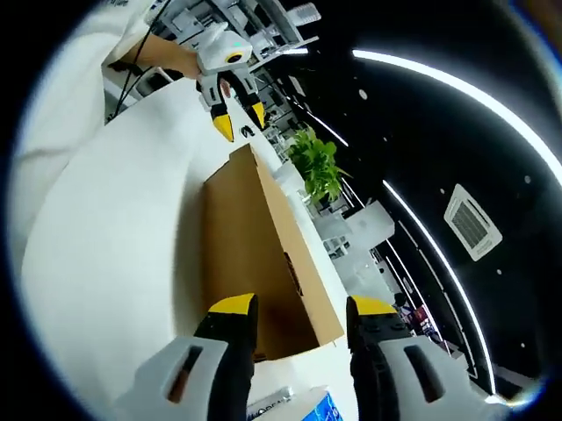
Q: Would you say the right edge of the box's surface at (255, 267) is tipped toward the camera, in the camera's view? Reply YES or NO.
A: YES
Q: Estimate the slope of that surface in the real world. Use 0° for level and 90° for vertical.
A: 90°
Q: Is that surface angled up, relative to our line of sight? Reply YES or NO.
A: YES
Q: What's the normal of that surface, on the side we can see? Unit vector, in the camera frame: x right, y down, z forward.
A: (-0.50, -0.50, -0.71)
